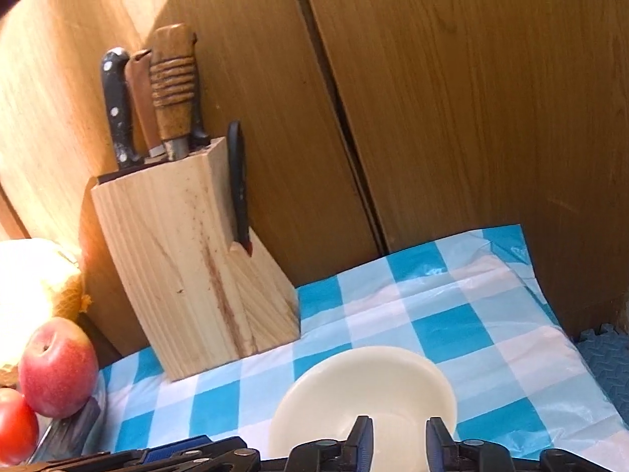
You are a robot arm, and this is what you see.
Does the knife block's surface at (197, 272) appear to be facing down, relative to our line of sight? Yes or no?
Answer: Yes.
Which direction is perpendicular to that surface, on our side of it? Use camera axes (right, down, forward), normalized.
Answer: x=0.03, y=0.42, z=-0.91
